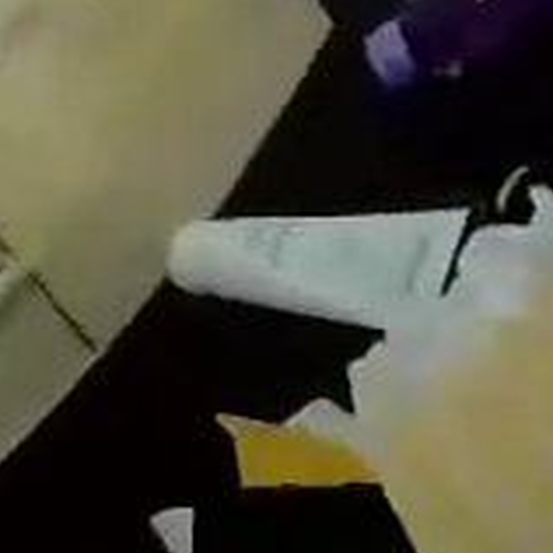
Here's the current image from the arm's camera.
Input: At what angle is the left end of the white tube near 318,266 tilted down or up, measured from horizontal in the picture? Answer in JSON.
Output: {"direction": "up", "degrees": 4}
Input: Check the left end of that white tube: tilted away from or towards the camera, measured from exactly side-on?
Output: Away.
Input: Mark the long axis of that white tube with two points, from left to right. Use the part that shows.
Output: 172,253 and 461,274
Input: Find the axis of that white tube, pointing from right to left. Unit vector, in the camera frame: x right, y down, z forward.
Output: x=-0.86, y=-0.10, z=0.51
